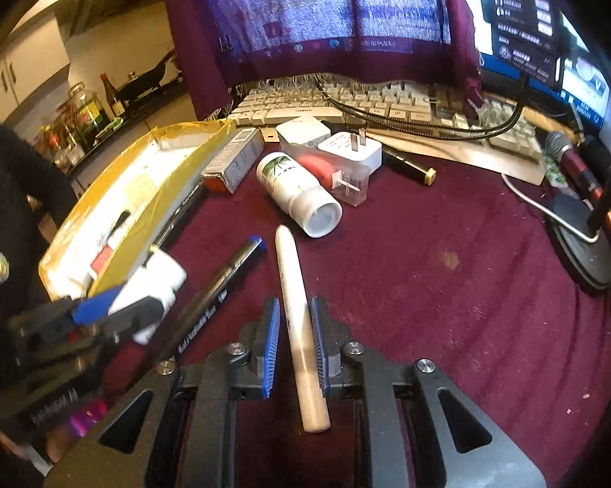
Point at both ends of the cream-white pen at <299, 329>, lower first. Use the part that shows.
<316, 433> and <283, 224>

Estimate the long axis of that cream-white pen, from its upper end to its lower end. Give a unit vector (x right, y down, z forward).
[0.16, 0.72, -0.67]

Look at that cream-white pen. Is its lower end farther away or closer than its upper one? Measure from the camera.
Closer

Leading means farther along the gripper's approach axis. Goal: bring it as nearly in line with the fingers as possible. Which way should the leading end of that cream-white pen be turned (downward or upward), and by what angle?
Turn it downward by 32°

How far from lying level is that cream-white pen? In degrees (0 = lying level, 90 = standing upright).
2°

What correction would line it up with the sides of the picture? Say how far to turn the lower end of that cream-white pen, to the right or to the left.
Turn it to the left by 9°

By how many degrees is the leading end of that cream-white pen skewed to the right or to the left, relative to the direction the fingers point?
To the left by 9°

